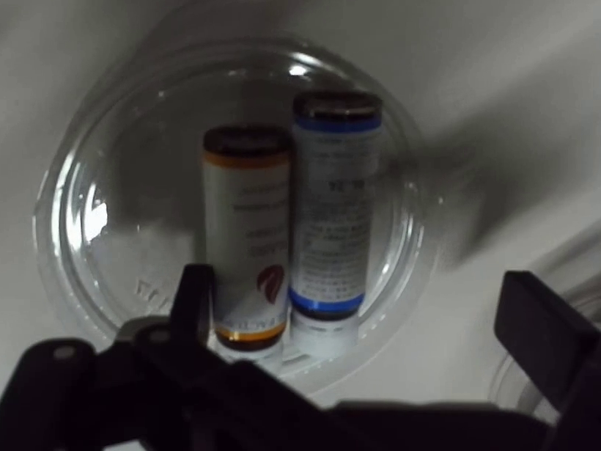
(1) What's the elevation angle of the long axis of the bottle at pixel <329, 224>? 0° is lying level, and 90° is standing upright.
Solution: 0°
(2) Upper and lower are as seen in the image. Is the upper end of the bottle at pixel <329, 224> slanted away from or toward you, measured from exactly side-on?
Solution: toward me
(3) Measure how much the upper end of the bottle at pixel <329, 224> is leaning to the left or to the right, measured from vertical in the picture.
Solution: to the right by 5°
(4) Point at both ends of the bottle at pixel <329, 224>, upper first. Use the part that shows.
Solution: <341, 91> and <318, 357>
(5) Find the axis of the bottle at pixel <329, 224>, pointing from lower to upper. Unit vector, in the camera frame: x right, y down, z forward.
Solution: x=0.06, y=-0.91, z=-0.40
